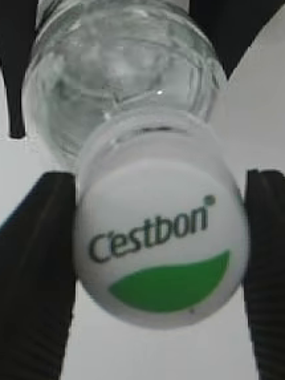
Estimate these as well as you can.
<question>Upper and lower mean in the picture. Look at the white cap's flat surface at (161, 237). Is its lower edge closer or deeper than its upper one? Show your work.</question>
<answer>Normal (right, down, forward): (-0.02, 0.23, -0.97)
Result: Deeper</answer>
